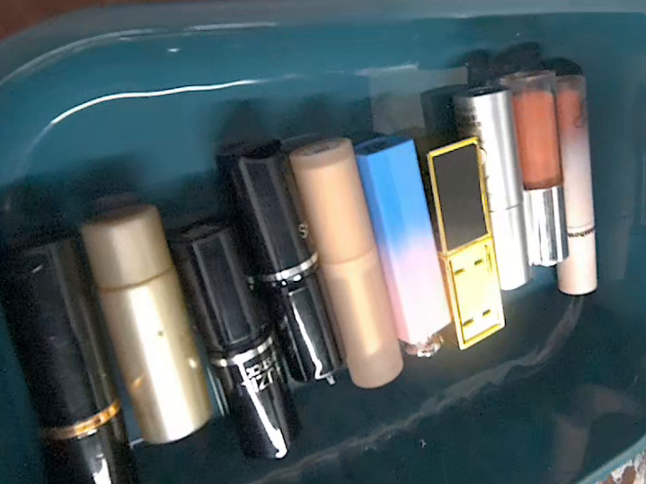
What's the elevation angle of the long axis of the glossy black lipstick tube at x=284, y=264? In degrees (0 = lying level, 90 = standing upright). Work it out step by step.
Ends: upper x=244, y=143; lower x=323, y=383
Axis, lower to upper (right, down, forward): (-0.28, -0.90, -0.35)
Up: (0.39, 0.20, -0.90)
Result: 1 degree

